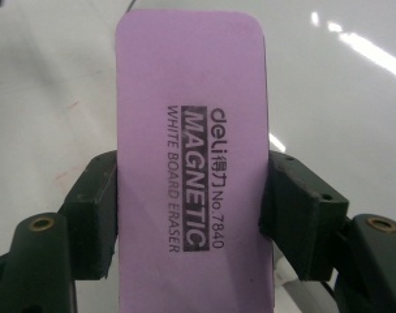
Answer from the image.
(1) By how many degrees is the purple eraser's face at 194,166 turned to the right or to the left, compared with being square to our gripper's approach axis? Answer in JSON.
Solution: {"direction": "right", "degrees": 2}
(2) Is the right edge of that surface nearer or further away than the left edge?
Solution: Further away.
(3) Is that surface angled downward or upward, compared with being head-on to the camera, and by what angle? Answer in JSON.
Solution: {"direction": "none", "degrees": 0}
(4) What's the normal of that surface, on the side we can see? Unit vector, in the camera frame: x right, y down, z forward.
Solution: [0.15, -0.04, -0.99]
